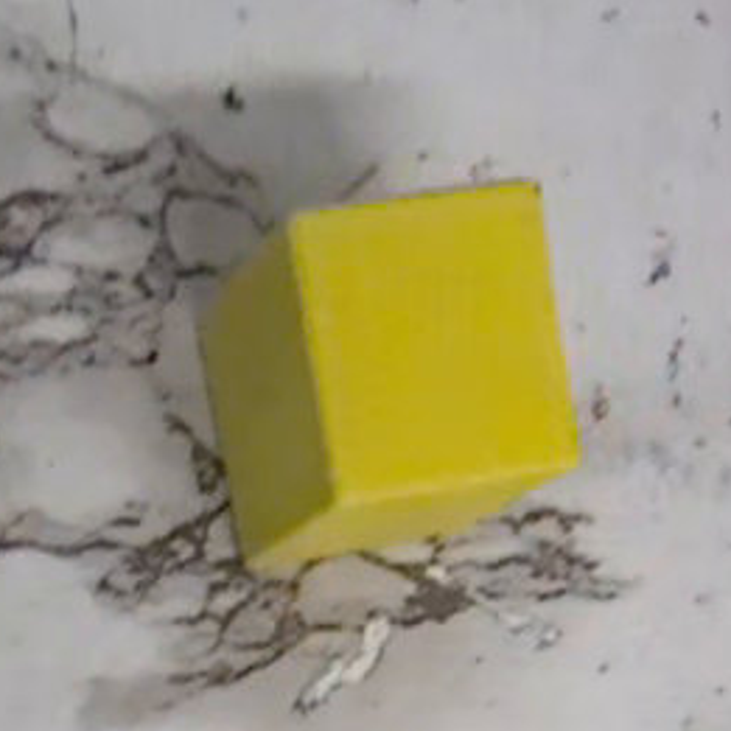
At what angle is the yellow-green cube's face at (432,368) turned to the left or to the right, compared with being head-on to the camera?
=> Right by 27°.
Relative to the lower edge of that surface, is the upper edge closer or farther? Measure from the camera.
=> Farther.
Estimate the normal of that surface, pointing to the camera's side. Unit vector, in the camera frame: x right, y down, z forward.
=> x=0.40, y=-0.28, z=-0.87
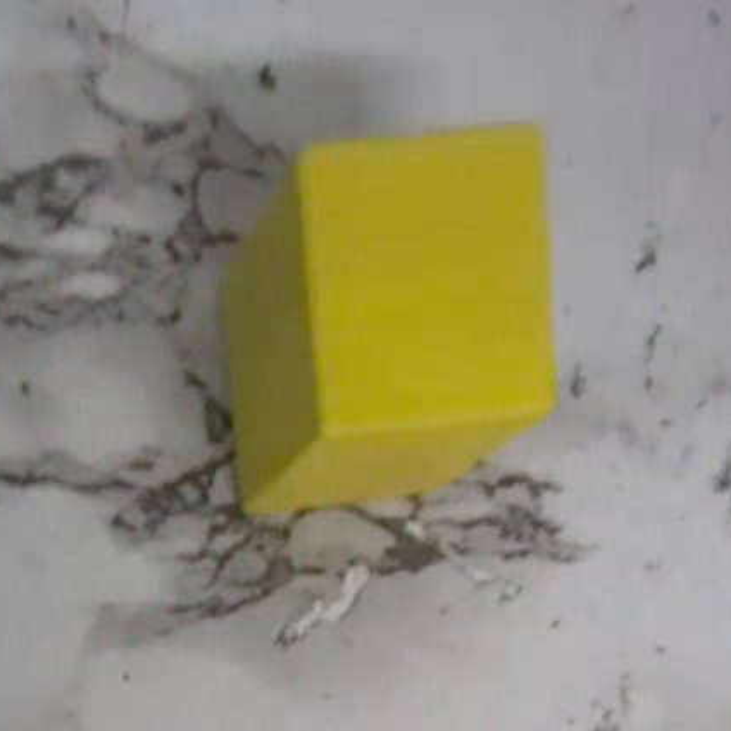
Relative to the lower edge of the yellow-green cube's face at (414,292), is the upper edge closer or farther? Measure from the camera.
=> Farther.
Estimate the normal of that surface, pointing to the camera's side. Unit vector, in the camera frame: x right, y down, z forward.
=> x=0.38, y=-0.34, z=-0.86
